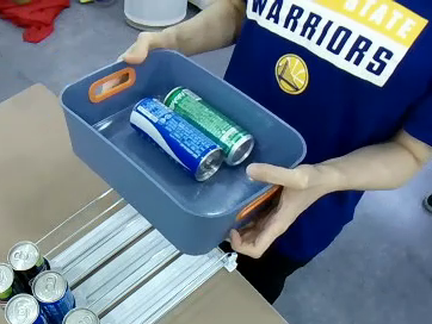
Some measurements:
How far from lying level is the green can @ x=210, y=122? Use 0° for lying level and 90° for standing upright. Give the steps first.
Ends: left x=169, y=92; right x=250, y=153
Axis, right to left (right, down, forward): x=-0.71, y=-0.60, z=0.37
Up: x=0.15, y=-0.64, z=-0.76
Result: 0°

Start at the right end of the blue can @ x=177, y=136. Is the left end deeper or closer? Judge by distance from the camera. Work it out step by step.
Ends: left x=135, y=105; right x=217, y=169
Axis, right to left (right, down, forward): x=-0.71, y=-0.59, z=0.37
Result: Deeper

